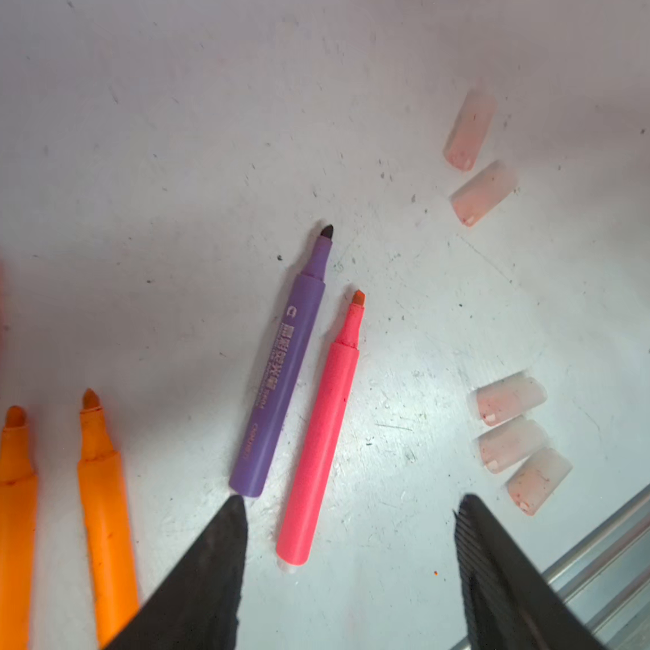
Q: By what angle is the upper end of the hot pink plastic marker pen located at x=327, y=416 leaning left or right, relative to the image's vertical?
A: 14 deg right
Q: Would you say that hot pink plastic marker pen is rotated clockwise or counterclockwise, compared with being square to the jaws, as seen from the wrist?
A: clockwise
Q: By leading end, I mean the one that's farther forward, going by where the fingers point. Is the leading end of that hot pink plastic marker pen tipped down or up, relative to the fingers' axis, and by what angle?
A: 57 deg up
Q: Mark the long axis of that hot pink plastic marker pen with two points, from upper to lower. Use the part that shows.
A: x=359, y=291 and x=289, y=566
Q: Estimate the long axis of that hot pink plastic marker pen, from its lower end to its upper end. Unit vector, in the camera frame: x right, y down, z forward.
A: (0.27, -0.96, 0.04)
